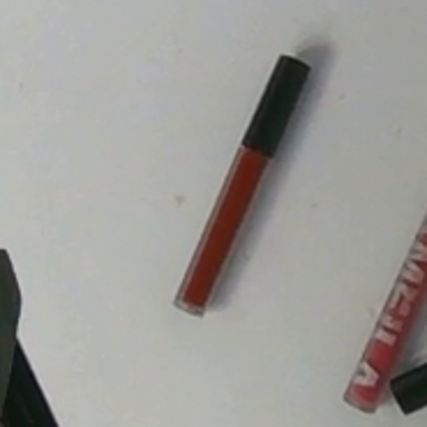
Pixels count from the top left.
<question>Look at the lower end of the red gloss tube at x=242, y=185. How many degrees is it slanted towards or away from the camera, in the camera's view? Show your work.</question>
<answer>Ends: lower x=185, y=311; upper x=298, y=59
Axis, upper to lower (right, down, forward): [-0.41, 0.91, 0.07]
Result: 2° away from the camera.</answer>
